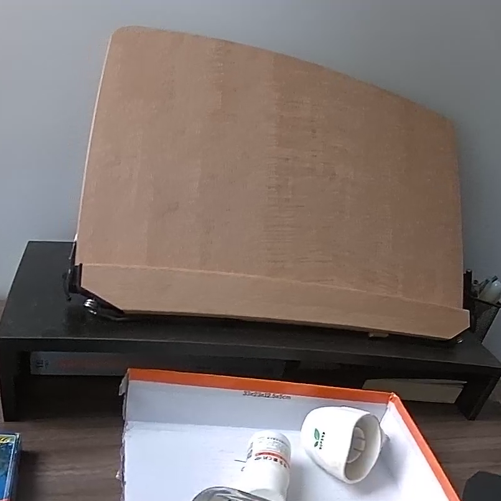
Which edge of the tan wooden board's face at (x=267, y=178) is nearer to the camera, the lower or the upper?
the lower edge
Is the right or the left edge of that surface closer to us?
the left edge
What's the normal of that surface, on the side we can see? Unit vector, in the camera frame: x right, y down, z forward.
[0.36, -0.20, -0.91]
